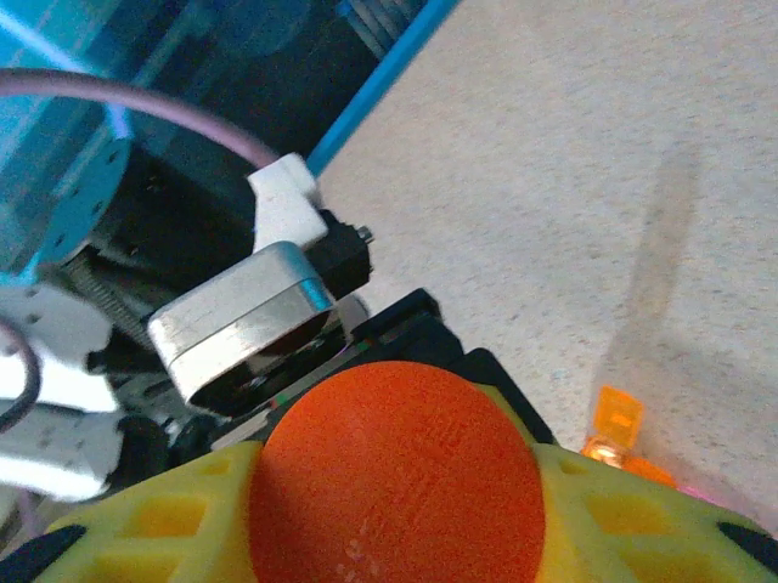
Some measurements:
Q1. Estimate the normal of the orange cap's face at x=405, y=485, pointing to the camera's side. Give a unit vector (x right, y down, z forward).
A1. (-0.01, -0.50, -0.87)

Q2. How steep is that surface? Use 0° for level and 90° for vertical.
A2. 35°.

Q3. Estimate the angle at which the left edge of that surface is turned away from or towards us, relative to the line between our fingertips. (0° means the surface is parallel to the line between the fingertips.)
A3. 0°.

